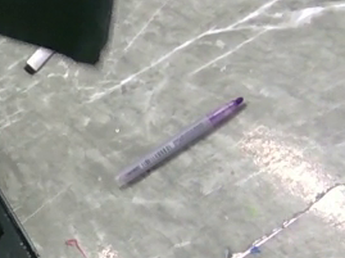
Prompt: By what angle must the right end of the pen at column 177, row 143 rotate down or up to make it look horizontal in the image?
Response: Turn it 33° down

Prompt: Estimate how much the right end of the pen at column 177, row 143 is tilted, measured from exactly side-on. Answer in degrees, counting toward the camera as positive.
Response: 2

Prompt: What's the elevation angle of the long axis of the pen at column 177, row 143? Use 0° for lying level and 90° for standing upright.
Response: 1°

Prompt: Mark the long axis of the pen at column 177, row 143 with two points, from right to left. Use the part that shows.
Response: column 243, row 100 and column 117, row 182

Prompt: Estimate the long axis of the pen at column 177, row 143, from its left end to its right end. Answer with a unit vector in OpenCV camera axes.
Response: (0.82, -0.57, -0.02)

